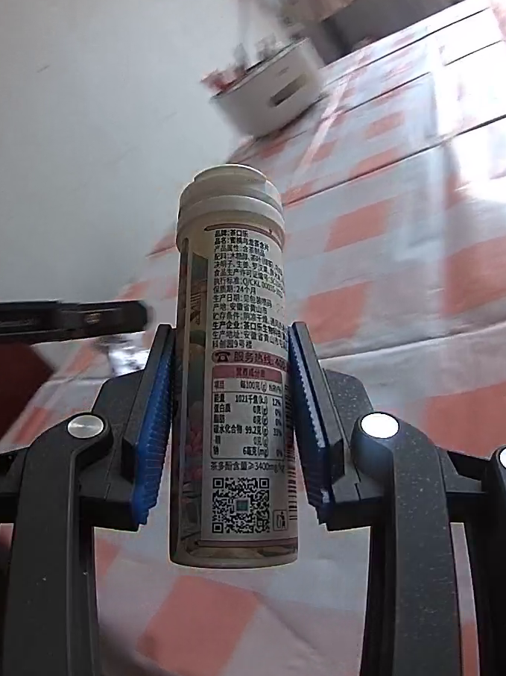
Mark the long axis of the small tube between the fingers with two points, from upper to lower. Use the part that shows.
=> (227, 165) and (237, 567)
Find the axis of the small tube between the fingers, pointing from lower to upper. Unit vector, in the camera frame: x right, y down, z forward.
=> (-0.04, -0.94, 0.35)
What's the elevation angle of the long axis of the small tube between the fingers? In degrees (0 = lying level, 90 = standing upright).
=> 27 deg
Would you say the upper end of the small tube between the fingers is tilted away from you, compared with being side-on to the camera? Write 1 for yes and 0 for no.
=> 1
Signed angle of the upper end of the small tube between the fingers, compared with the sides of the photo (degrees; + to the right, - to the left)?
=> -1
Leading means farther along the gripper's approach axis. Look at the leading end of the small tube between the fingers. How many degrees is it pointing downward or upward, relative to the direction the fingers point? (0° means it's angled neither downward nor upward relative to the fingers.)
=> upward by 41 deg
